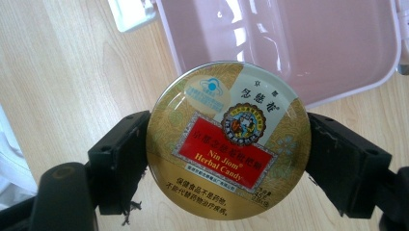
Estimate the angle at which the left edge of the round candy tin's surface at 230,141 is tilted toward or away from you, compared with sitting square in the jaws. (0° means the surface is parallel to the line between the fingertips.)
1 degree away.

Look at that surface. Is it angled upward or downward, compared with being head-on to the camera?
Down.

